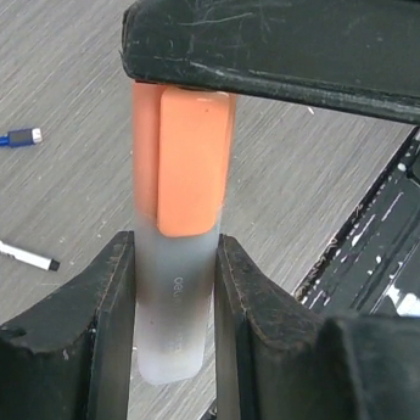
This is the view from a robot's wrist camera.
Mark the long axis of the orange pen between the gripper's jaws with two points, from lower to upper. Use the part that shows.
(166, 384) and (185, 85)
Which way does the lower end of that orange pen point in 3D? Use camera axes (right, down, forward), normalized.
[-0.09, 0.85, 0.52]
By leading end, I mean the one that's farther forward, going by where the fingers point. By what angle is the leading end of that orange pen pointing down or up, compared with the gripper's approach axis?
Up by 69 degrees.
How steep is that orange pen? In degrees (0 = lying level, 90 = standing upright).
44 degrees.
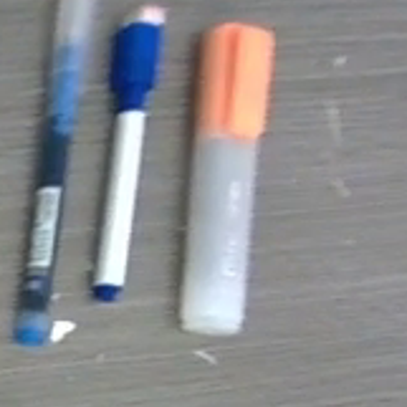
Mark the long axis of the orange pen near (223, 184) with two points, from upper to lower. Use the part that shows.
(241, 21) and (208, 334)
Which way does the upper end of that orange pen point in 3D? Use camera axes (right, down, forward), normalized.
[0.02, -0.96, 0.27]
